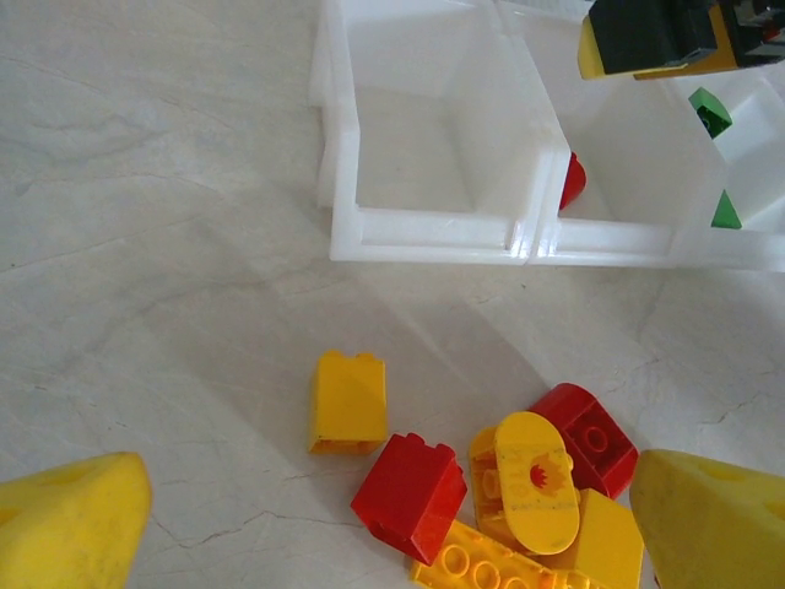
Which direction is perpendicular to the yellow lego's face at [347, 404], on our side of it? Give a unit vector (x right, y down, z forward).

x=0.27, y=-0.48, z=-0.84

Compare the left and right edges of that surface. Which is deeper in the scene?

The right edge.

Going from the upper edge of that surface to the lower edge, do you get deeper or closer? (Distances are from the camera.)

Closer.

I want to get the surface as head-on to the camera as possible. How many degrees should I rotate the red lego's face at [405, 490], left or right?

Turn it 12° right.

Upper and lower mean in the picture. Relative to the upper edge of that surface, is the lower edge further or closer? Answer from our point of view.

Closer.

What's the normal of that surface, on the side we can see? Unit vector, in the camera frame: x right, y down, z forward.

x=-0.22, y=-0.72, z=-0.66

